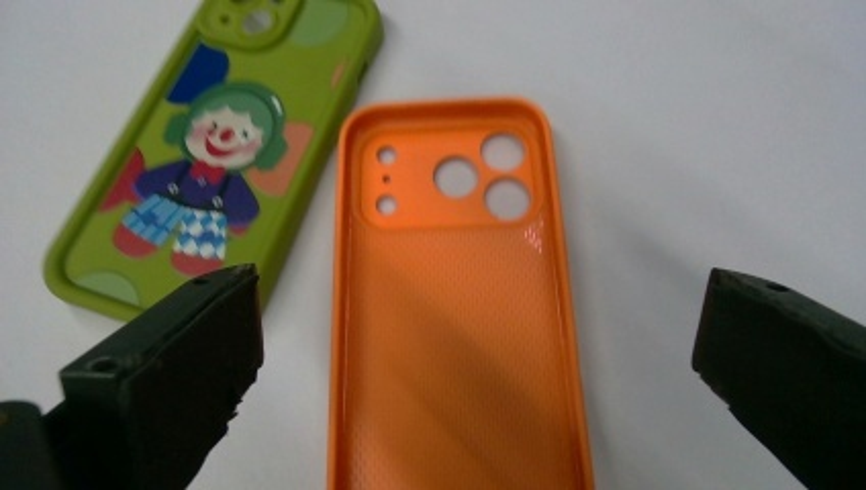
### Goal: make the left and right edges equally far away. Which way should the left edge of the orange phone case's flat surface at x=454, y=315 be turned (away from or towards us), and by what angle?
0 degrees

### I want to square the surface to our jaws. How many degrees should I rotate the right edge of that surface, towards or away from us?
turn it away from us by 4 degrees

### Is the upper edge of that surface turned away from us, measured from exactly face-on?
yes

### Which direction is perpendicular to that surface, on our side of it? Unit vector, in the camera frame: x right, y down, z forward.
x=-0.05, y=-0.32, z=-0.94

